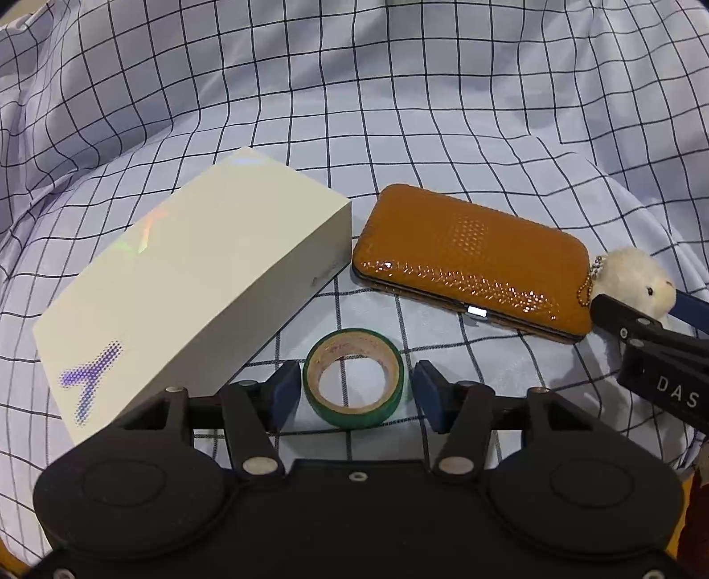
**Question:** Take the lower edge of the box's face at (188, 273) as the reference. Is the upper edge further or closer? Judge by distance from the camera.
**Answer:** Further

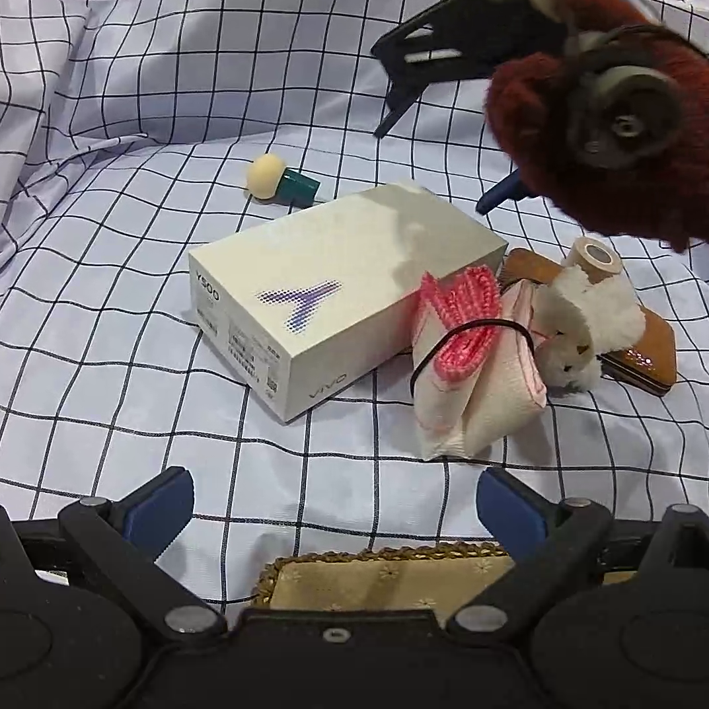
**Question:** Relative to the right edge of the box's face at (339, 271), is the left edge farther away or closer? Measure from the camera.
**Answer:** Closer

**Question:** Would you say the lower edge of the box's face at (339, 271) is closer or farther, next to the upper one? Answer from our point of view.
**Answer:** Closer

